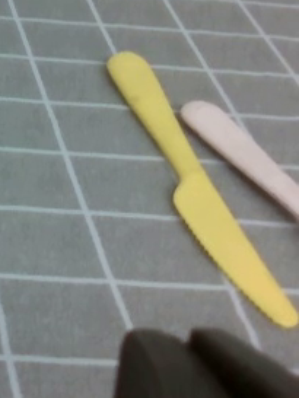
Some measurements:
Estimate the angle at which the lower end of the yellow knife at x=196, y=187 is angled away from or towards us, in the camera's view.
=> 33 deg towards us.
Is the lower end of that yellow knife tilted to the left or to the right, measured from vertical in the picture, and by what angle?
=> 29 deg to the right.
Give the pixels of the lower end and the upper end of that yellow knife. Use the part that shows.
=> x=276, y=334 and x=121, y=51
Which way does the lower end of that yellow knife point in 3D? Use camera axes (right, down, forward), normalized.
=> (0.35, 0.77, -0.53)
